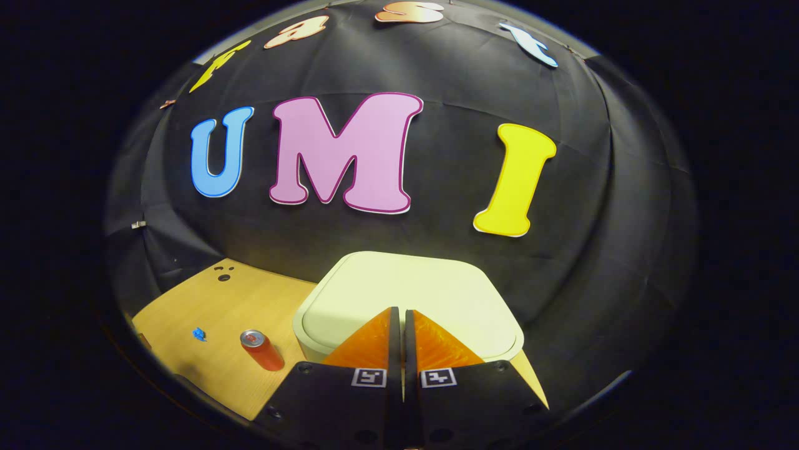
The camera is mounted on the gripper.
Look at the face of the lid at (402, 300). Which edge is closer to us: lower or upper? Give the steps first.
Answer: Normal (right, down, forward): (0.11, -0.96, -0.26)
Result: lower
